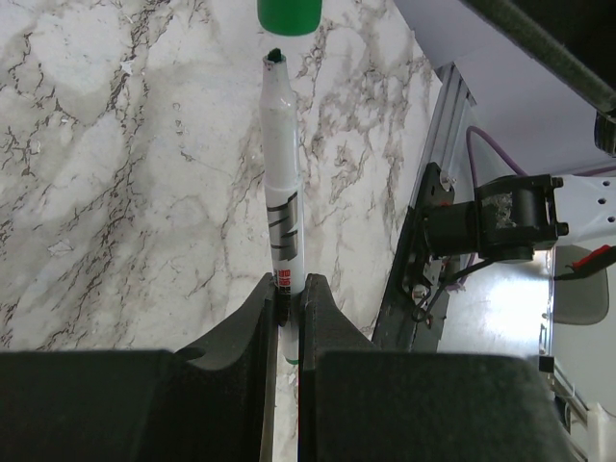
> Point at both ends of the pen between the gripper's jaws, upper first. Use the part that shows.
(276,48) and (293,363)
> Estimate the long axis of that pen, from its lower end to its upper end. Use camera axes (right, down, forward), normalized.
x=0.00, y=-0.74, z=-0.68
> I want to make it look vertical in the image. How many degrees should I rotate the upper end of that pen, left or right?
turn it 3° right
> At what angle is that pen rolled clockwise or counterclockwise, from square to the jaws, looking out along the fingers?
0°
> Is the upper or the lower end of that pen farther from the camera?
the lower end
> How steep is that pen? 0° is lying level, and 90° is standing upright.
35°
